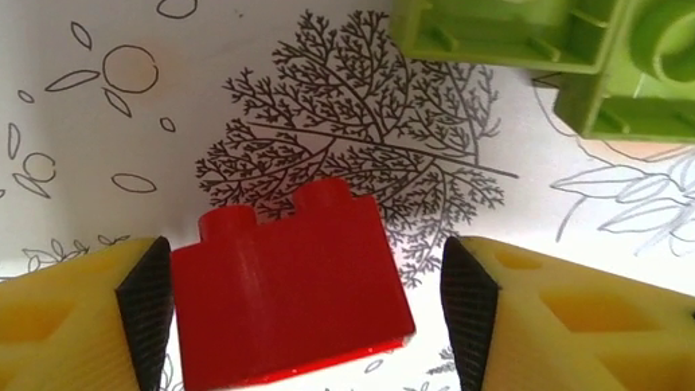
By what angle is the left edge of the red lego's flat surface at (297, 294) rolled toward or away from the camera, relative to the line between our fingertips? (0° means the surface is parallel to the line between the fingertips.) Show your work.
Normal (right, down, forward): x=0.01, y=-0.27, z=-0.96
Line between the fingertips: x=1.00, y=-0.02, z=0.08
Result: 3° away from the camera
